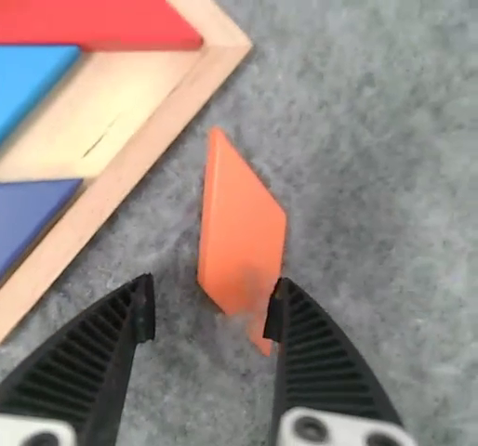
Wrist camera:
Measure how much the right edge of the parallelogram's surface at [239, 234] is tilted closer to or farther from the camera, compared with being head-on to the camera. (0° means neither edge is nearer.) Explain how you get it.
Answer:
Normal (right, down, forward): [0.35, 0.14, -0.93]
Result: 21 deg farther
